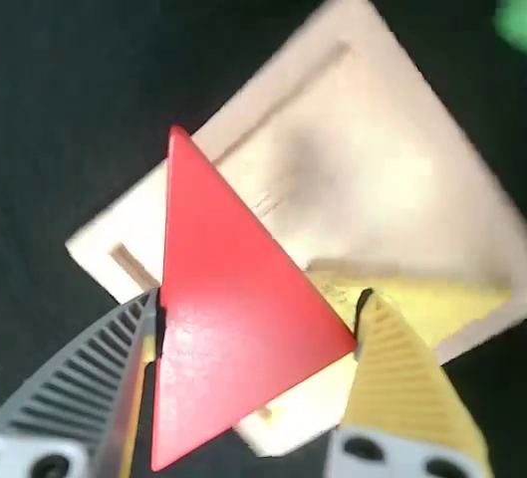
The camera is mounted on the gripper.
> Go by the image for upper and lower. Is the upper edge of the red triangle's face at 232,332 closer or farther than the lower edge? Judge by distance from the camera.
Closer
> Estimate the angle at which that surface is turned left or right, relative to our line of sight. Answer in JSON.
{"direction": "none", "degrees": 0}
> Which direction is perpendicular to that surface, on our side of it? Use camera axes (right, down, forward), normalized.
[0.06, 0.28, -0.96]
